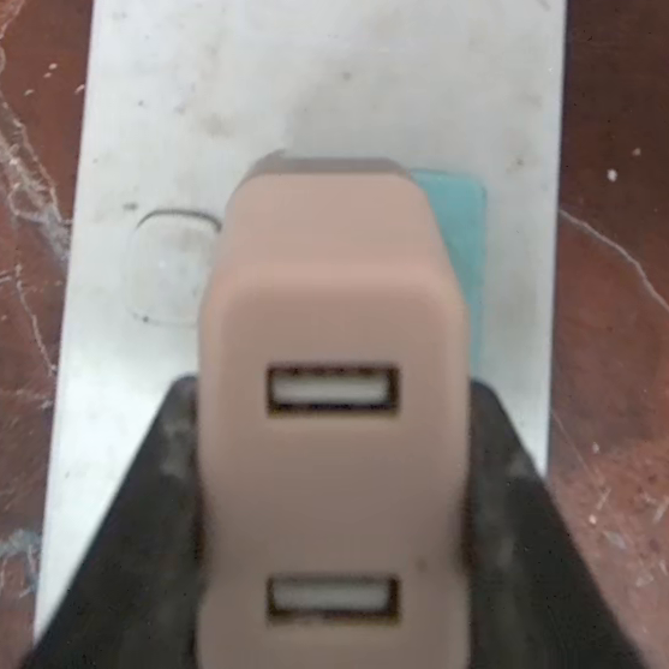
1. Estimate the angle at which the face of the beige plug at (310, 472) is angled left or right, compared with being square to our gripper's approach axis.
3° left
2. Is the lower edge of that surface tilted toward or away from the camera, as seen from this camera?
away
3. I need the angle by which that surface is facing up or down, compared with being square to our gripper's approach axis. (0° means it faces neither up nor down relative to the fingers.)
29° up
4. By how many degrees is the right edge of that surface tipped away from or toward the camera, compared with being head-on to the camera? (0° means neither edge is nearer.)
3° toward
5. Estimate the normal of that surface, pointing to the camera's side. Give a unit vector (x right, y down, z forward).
x=-0.01, y=0.36, z=-0.93
